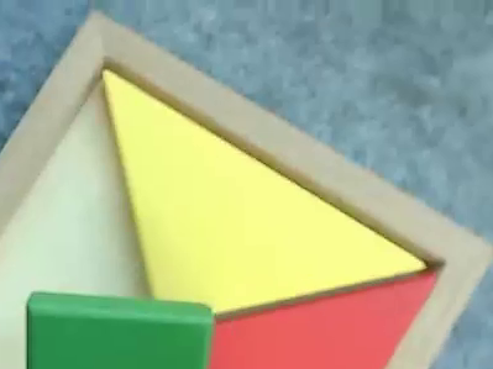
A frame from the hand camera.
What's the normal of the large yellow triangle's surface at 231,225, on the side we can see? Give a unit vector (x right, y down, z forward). [0.21, -0.30, -0.93]
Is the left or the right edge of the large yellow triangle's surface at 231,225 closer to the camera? the left edge
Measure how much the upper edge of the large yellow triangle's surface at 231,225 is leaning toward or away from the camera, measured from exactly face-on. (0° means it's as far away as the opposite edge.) 14° away from the camera
